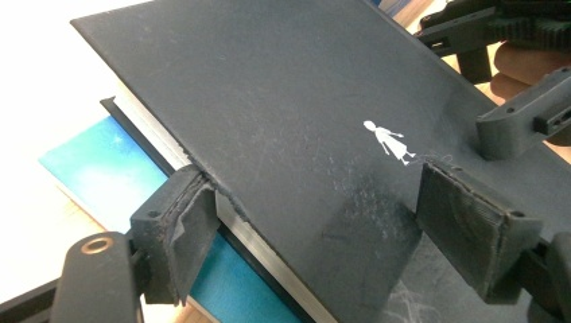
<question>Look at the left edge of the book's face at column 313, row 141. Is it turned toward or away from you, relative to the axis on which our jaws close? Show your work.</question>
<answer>Normal (right, down, forward): x=0.34, y=-0.46, z=-0.82
Line between the fingertips: x=1.00, y=0.00, z=0.00
Result: Toward.</answer>
